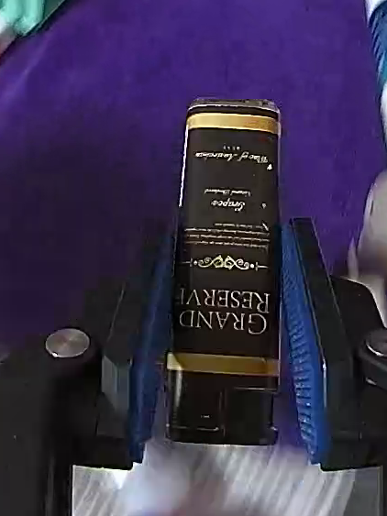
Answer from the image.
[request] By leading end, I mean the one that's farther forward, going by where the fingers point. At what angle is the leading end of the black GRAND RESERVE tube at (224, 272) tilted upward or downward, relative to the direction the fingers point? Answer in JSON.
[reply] {"direction": "up", "degrees": 38}
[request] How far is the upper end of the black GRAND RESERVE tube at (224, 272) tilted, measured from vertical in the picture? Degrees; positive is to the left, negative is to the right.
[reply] -2
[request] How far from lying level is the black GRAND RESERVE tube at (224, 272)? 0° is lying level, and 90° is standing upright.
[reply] 6 deg
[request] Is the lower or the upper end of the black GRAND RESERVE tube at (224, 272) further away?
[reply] upper
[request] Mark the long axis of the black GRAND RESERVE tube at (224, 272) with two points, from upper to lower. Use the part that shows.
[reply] (231, 100) and (216, 443)
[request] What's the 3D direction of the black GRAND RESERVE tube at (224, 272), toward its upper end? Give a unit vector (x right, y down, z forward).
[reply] x=0.06, y=-0.94, z=0.34
